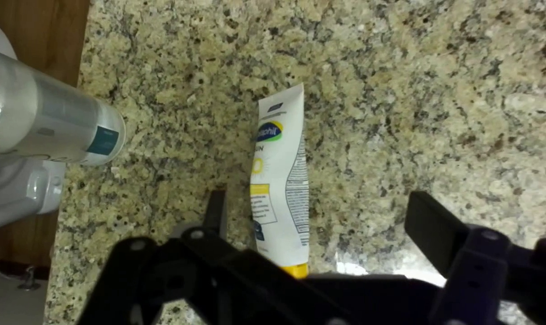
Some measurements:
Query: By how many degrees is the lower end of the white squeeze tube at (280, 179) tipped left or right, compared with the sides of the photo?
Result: 0°
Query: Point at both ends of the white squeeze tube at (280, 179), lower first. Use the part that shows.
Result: (280, 277) and (281, 84)
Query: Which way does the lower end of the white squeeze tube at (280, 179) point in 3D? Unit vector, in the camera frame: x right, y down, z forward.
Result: x=0.00, y=1.00, z=-0.03
